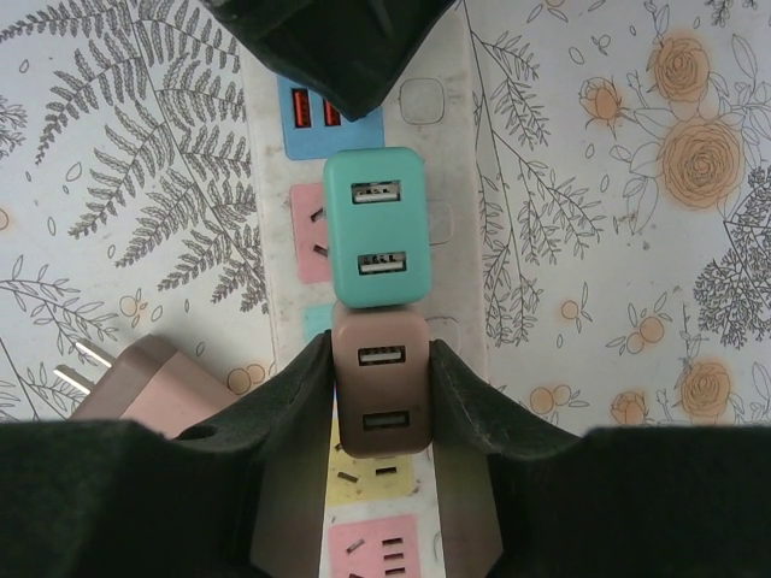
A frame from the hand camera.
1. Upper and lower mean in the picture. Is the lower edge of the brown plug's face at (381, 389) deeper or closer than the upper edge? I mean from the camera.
deeper
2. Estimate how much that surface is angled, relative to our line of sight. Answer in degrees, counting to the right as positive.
6
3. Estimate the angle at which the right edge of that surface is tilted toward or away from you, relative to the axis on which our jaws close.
6° away
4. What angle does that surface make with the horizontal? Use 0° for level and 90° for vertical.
1°
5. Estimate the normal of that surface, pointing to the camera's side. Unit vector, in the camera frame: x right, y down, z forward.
(0.10, 0.11, -0.99)
